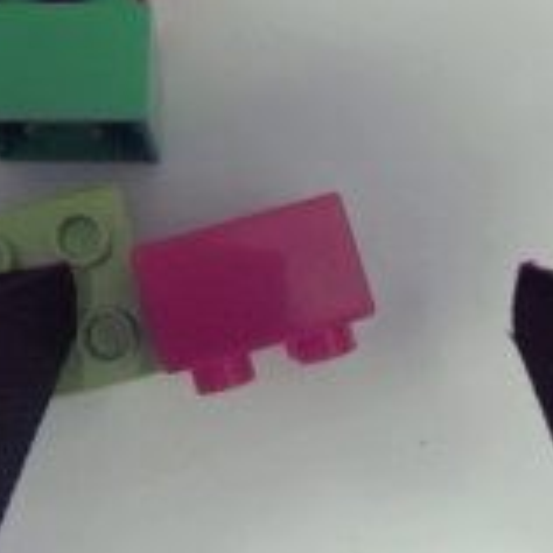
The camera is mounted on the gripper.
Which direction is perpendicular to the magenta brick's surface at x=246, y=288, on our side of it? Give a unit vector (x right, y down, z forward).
x=0.02, y=0.05, z=-1.00

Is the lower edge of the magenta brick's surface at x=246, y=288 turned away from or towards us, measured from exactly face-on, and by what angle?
4° away from us

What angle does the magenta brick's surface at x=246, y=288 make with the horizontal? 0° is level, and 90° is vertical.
7°

